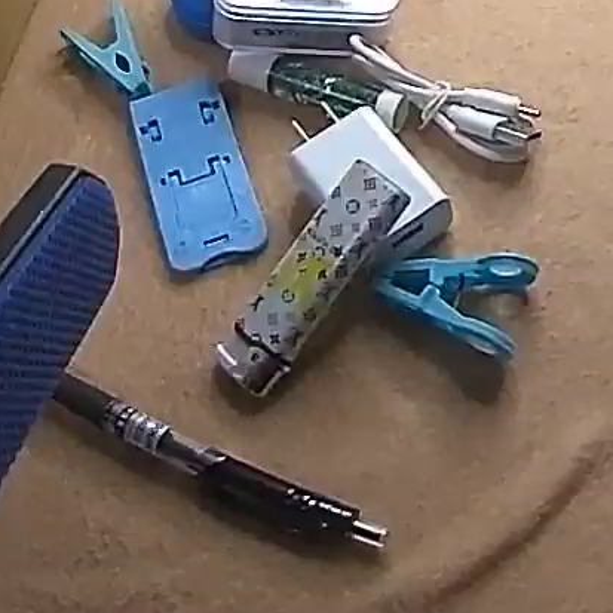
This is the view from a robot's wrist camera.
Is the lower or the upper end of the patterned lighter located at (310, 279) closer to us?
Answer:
The upper end
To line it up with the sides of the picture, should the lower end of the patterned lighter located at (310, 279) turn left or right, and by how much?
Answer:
Turn it right by 37 degrees
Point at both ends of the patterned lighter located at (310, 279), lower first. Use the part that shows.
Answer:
(232, 381) and (388, 175)
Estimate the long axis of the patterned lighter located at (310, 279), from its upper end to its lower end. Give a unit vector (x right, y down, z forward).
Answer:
x=-0.58, y=0.78, z=0.22
